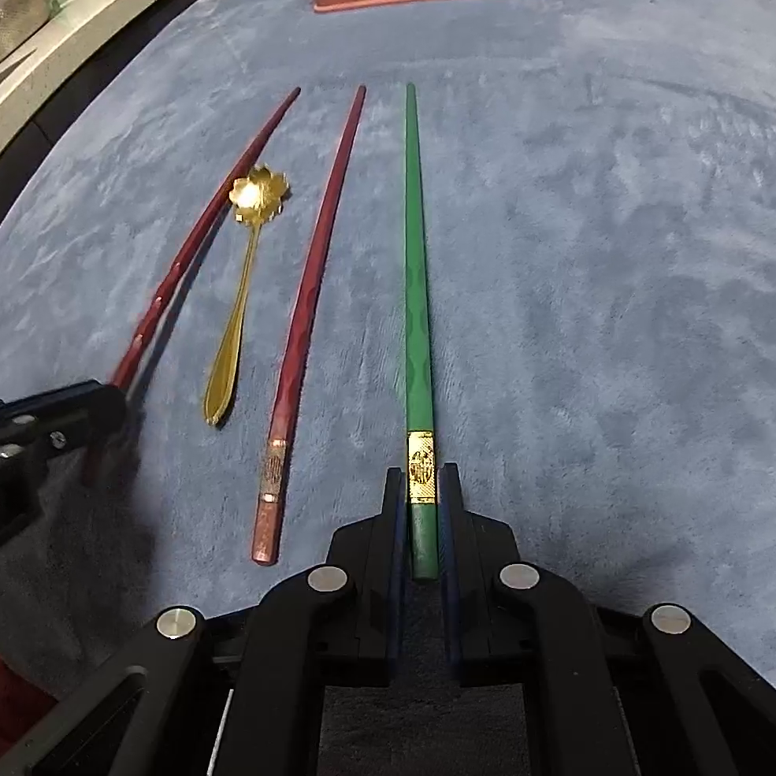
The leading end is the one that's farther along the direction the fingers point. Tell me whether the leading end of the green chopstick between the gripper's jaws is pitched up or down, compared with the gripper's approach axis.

up

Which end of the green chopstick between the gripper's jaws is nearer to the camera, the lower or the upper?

lower

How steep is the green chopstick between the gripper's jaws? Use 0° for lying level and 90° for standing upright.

5°

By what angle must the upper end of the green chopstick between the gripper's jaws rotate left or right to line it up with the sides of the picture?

turn it 2° right

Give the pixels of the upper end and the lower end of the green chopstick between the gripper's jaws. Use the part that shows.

<410, 83> and <425, 580>

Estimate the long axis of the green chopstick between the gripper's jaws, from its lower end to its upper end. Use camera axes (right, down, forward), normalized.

x=0.01, y=-0.88, z=0.48

